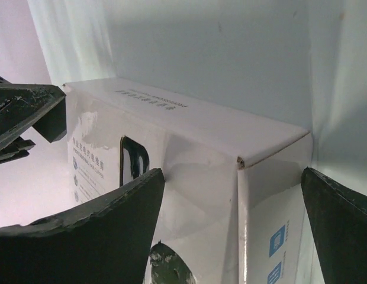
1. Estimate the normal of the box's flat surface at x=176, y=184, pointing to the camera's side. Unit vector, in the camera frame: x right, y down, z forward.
x=-0.80, y=0.13, z=-0.58
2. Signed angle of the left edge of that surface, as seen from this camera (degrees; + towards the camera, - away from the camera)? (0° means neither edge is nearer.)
-57
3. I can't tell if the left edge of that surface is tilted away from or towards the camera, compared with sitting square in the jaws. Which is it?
away from the camera
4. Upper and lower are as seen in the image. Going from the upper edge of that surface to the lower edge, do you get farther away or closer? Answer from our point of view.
farther away
